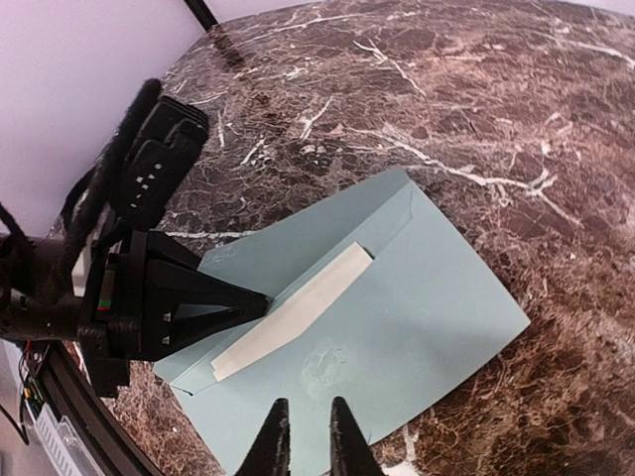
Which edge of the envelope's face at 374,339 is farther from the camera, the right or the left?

Left

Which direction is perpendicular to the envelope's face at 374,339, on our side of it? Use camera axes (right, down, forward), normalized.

x=-0.31, y=-0.18, z=-0.93

